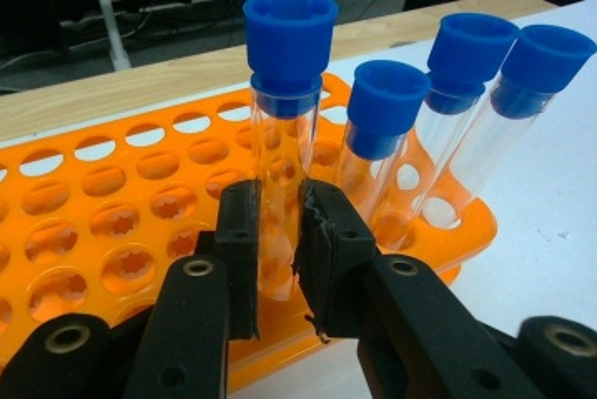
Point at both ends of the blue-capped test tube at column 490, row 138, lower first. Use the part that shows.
column 431, row 223 and column 565, row 29
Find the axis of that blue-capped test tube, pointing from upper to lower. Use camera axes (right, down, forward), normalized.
x=-0.09, y=0.61, z=0.79
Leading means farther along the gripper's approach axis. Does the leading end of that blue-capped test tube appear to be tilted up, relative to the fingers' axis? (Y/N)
N
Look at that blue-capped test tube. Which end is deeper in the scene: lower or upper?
lower
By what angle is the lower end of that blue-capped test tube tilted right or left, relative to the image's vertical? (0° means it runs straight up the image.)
left by 35°
